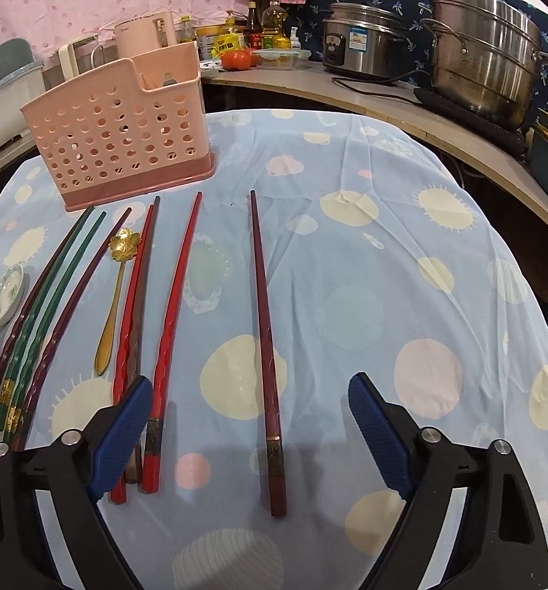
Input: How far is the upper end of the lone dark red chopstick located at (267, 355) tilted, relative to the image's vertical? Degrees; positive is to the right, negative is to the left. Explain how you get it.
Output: Ends: upper (252, 190); lower (279, 519)
Result: -5
